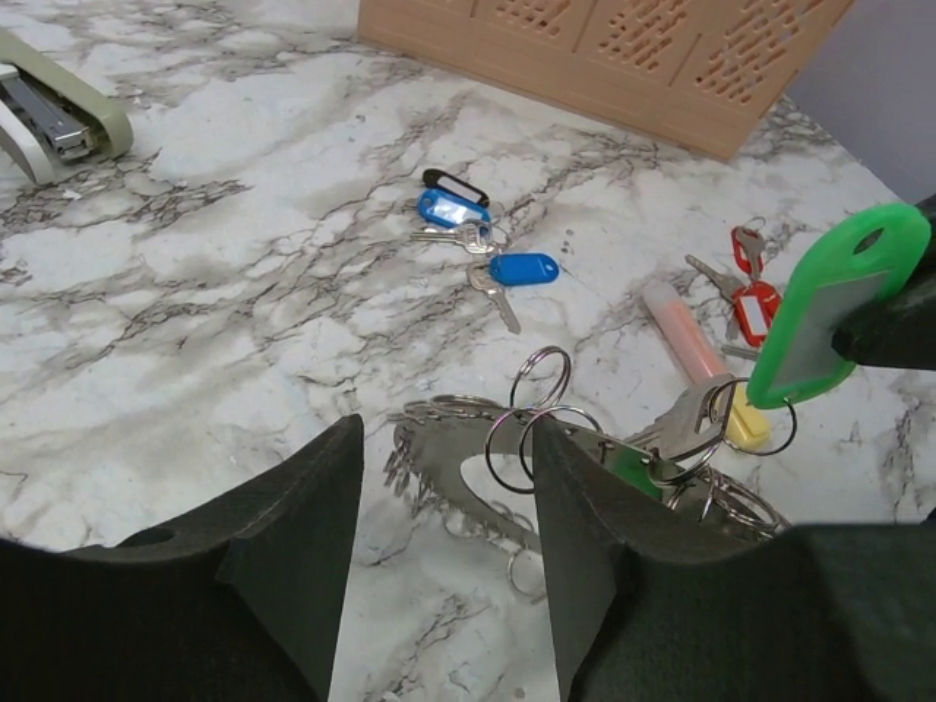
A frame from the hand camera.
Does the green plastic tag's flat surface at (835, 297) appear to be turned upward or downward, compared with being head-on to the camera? downward
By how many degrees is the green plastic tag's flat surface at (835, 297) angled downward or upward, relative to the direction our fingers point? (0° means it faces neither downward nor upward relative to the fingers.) 3° upward
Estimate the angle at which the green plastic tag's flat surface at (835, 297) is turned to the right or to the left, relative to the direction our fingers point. 15° to the right
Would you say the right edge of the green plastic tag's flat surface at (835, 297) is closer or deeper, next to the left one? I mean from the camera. deeper
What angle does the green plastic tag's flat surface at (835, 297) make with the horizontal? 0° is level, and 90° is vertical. 75°
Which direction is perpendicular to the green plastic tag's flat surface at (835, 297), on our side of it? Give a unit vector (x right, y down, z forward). (0.25, 0.70, -0.67)
